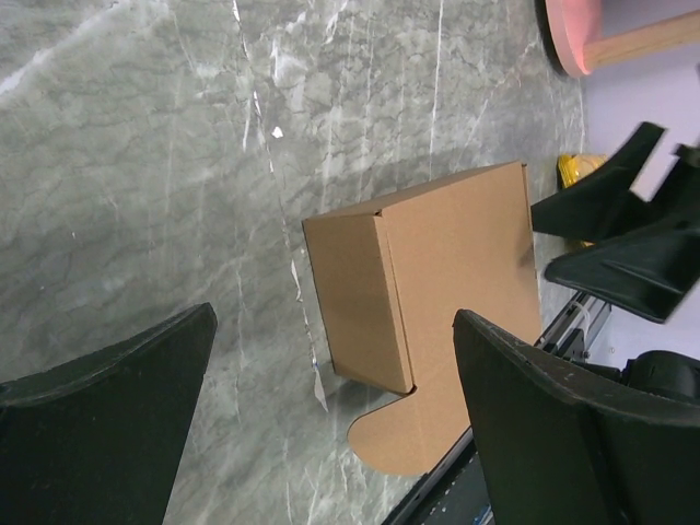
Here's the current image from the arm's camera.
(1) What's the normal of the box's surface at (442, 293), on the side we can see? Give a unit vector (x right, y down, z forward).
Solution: x=0.73, y=0.00, z=-0.69
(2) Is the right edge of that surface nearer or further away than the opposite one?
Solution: further away
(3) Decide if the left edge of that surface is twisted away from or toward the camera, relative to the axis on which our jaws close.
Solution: toward
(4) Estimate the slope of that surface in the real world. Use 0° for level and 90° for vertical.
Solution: 1°
